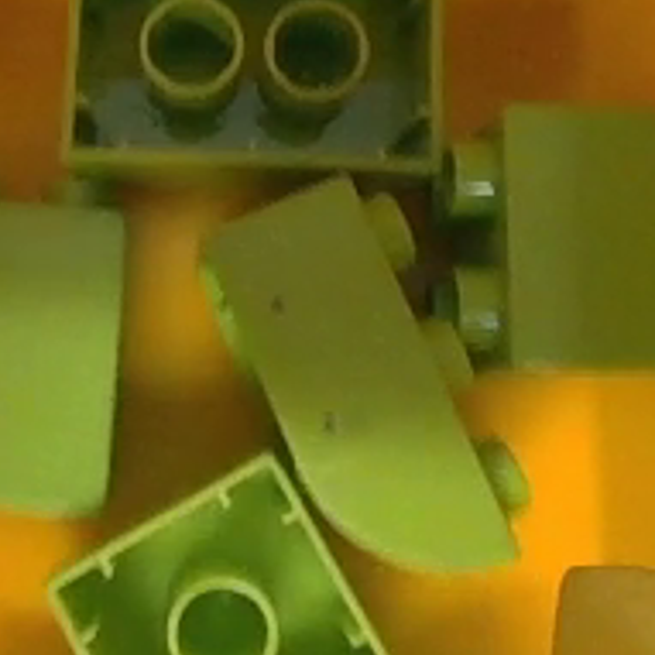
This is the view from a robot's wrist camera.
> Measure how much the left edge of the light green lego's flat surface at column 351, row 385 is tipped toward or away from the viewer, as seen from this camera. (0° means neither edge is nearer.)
toward by 5°
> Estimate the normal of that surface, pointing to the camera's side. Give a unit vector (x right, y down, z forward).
x=0.08, y=-0.03, z=-1.00
